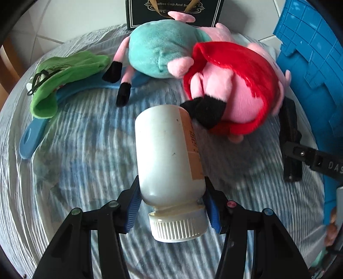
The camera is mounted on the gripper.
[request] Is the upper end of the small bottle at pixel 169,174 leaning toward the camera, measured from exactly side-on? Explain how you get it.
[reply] Ends: upper 160,105; lower 180,241
Axis, lower to upper (right, down, forward): (-0.14, -0.92, 0.36)
Result: no
